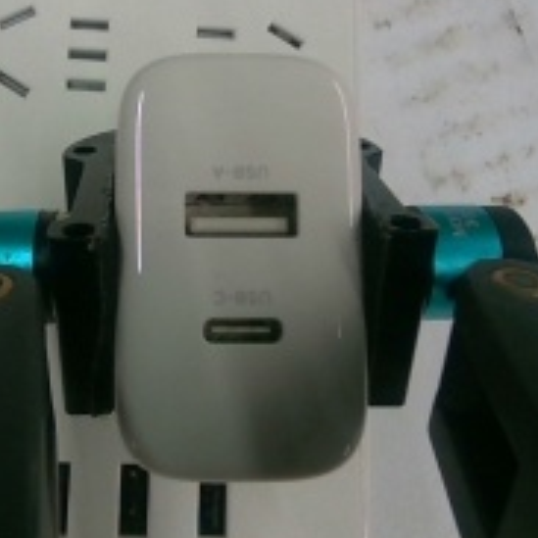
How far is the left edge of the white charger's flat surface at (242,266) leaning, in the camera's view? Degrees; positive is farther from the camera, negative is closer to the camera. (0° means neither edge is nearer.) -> -8
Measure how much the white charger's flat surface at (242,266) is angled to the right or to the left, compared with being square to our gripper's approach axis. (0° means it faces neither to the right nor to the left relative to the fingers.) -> right by 1 degree
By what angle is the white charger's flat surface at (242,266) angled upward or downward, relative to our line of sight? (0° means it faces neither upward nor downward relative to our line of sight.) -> up by 5 degrees
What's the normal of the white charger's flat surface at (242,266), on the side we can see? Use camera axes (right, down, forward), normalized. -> (0.18, -0.08, -0.98)
